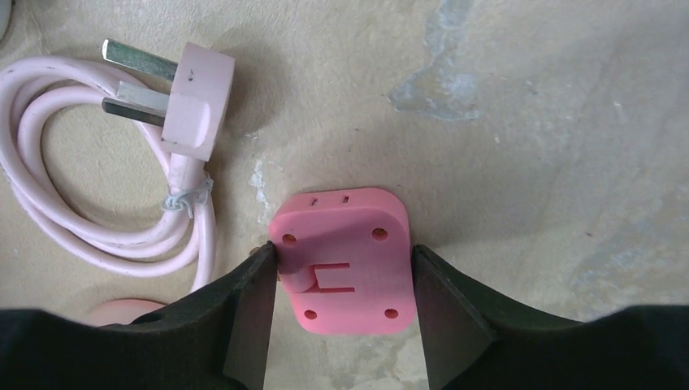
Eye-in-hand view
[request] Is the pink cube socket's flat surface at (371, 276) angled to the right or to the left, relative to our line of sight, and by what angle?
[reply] Left by 5 deg.
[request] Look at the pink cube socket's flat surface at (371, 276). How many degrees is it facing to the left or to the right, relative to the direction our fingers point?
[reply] Left by 8 deg.
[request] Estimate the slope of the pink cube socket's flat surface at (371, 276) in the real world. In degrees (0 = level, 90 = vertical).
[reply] 0 deg.
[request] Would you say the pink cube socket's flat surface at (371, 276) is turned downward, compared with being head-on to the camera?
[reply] Yes.
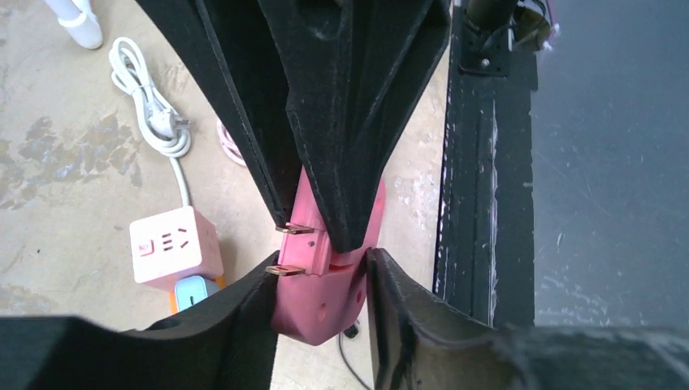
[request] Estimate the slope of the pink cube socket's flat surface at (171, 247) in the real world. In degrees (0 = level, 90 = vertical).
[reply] 1 deg.
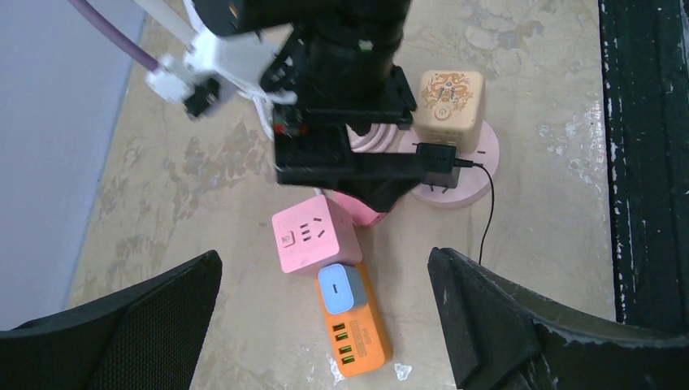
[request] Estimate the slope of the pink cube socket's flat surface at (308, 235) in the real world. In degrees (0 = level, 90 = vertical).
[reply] 2 deg.
